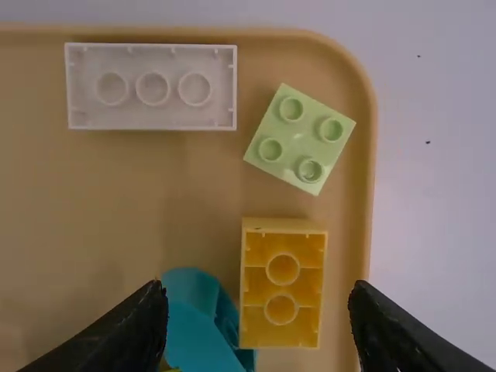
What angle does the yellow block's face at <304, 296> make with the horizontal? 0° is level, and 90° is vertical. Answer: 2 degrees.
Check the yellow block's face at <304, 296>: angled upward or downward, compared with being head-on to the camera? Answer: Down.
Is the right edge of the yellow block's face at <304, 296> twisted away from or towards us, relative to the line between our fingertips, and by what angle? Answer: Away by 3 degrees.
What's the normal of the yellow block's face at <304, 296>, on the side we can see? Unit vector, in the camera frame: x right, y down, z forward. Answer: [0.03, 0.07, -1.00]
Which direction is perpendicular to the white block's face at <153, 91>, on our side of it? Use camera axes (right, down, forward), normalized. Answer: [-0.01, 0.12, -0.99]
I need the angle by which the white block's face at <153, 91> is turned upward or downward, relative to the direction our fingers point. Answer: Up by 19 degrees.
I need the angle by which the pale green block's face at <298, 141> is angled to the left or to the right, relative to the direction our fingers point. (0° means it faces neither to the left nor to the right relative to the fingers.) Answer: Right by 2 degrees.
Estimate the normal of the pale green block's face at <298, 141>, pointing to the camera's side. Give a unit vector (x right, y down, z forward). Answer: [0.01, 0.13, -0.99]
